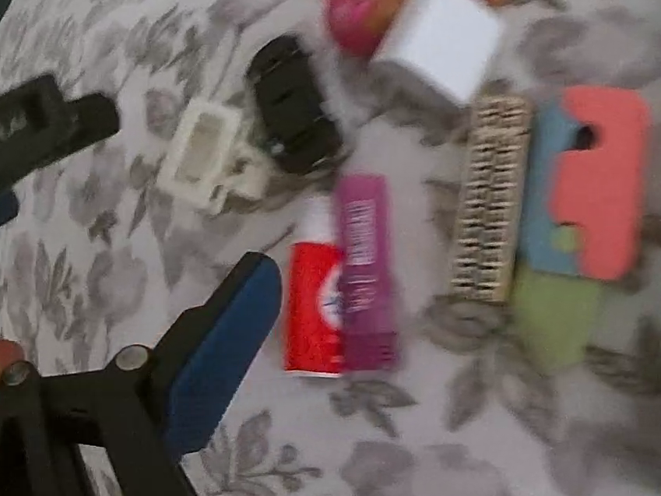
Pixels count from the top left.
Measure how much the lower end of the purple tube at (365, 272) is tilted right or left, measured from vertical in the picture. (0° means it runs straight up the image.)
Right by 4 deg.
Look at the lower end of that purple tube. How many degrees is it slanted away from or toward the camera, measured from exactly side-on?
Toward by 11 deg.
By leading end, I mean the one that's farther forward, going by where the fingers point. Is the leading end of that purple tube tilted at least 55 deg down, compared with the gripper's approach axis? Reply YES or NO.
NO
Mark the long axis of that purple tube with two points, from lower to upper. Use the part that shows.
(373, 371) and (359, 172)
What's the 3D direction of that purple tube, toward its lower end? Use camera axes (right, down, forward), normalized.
(0.02, 0.97, -0.24)
